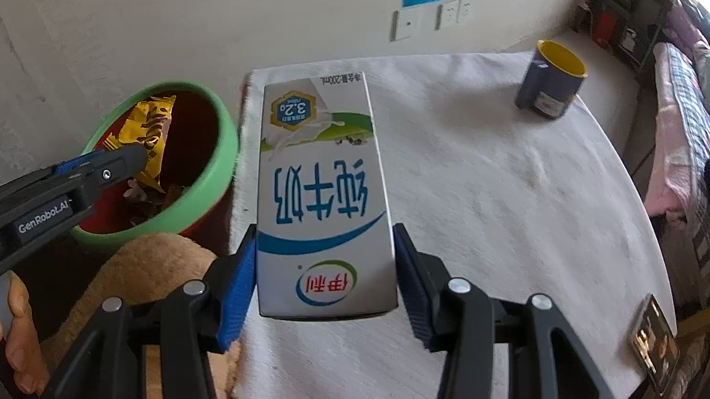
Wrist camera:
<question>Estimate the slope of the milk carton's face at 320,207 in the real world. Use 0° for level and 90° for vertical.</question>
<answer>10 degrees</answer>
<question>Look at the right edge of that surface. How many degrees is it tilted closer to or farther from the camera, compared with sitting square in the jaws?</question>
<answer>7 degrees closer to the camera</answer>
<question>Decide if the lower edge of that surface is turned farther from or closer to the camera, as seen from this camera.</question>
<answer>Closer to the camera</answer>
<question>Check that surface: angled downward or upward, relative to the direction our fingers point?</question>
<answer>Upward</answer>
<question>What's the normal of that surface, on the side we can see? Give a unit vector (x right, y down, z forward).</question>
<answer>[-0.03, -0.33, -0.95]</answer>
